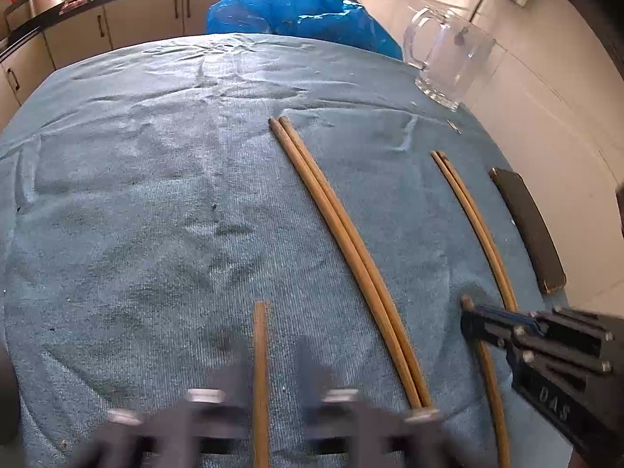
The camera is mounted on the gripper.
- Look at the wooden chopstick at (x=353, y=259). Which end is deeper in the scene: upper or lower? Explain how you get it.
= Ends: upper (x=270, y=118); lower (x=417, y=408)
Axis, lower to upper (right, down, forward): (-0.41, -0.83, 0.37)
Result: The upper end
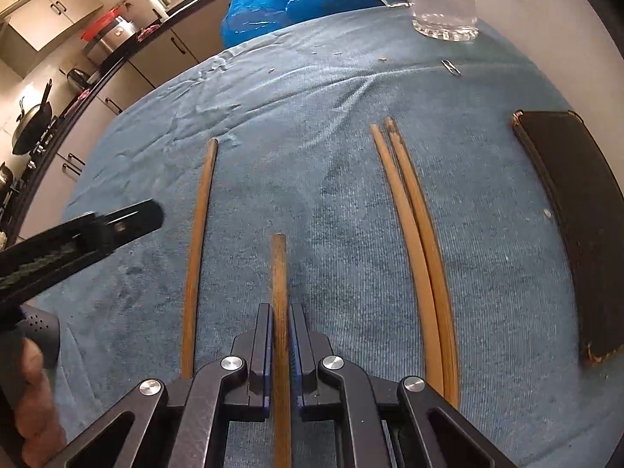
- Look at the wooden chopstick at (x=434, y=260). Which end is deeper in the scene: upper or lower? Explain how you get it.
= Ends: upper (x=385, y=118); lower (x=450, y=408)
Axis, lower to upper (right, down, forward): (-0.07, -0.88, 0.46)
Result: The upper end
